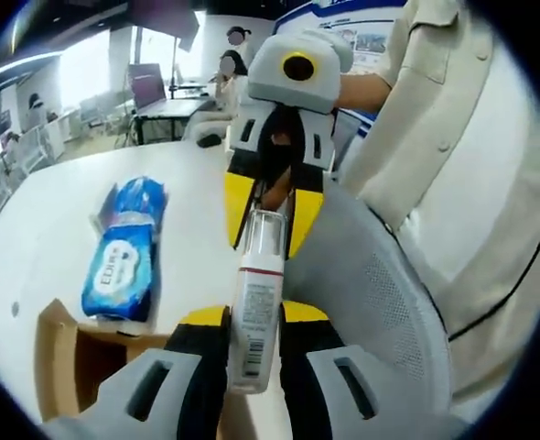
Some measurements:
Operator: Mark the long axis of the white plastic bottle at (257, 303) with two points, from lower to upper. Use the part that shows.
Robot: (245, 393) and (267, 210)
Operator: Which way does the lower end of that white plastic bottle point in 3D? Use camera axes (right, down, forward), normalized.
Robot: x=-0.08, y=0.87, z=-0.49
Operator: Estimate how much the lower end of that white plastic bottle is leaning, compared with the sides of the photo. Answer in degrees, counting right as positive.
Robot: -7
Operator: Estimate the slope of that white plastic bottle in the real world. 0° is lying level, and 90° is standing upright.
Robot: 17 degrees
